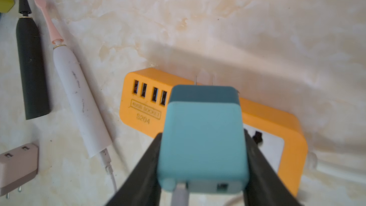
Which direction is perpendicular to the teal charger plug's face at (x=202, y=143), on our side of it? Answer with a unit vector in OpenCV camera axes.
[-0.05, -0.45, -0.89]
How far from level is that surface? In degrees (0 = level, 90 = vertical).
49°
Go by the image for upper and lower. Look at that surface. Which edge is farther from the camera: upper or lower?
the upper edge
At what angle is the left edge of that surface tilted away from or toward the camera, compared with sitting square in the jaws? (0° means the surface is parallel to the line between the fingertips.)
3° toward the camera
